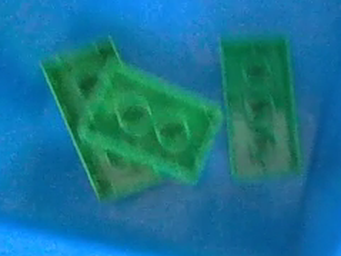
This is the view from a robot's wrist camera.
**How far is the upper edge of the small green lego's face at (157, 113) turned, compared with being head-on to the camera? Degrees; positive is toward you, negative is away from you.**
-13

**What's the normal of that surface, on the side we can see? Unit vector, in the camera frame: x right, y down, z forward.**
x=0.04, y=-0.19, z=-0.98

